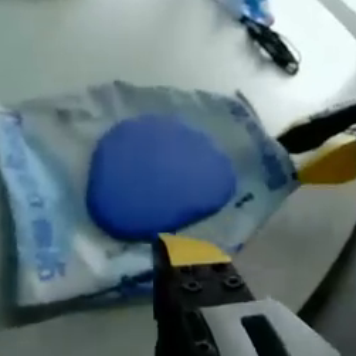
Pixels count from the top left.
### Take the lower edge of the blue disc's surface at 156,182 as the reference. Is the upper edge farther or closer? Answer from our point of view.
Farther

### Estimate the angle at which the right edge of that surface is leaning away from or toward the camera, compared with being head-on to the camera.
34° away from the camera

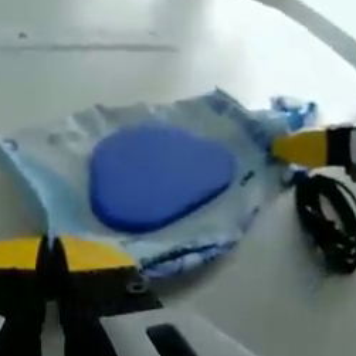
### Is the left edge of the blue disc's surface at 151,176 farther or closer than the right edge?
Closer

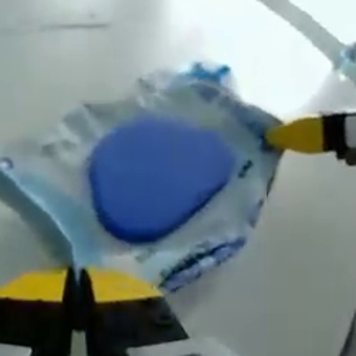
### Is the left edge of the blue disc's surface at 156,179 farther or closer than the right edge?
Closer

